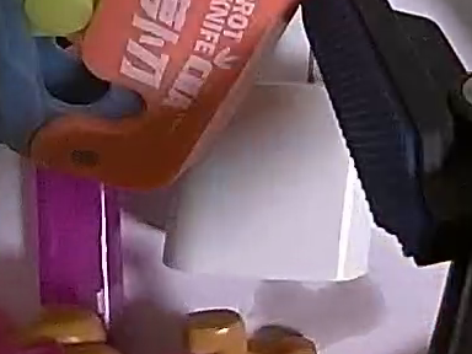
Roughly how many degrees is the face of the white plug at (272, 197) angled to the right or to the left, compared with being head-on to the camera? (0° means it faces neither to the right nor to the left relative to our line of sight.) 0 degrees.
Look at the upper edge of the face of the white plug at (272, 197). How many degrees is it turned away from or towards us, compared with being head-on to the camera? Towards us by 12 degrees.
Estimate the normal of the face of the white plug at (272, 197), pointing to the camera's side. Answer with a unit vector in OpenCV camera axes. [-0.06, 0.18, -0.98]
